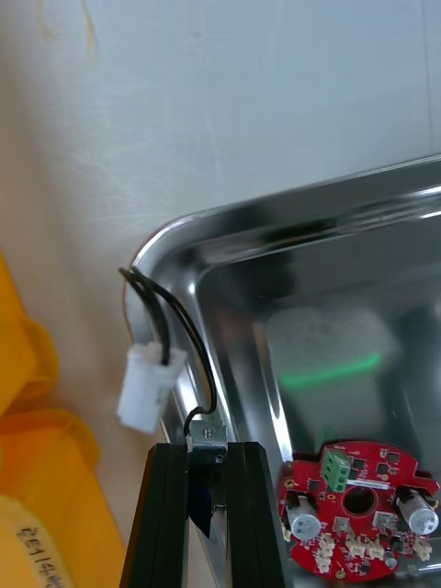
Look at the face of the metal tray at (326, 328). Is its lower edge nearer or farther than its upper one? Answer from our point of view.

Farther.

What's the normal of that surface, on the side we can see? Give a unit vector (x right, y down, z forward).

[-0.02, 0.32, -0.95]

